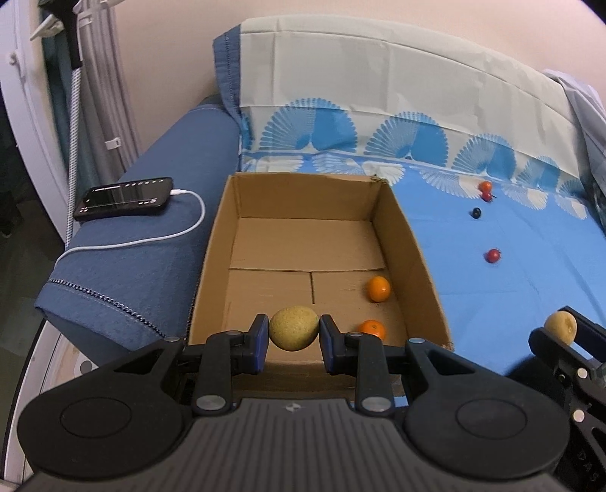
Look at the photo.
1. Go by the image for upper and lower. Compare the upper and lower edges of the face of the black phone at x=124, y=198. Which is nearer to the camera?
the lower edge
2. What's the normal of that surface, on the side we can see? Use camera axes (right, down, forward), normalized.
[0.10, -0.69, -0.72]
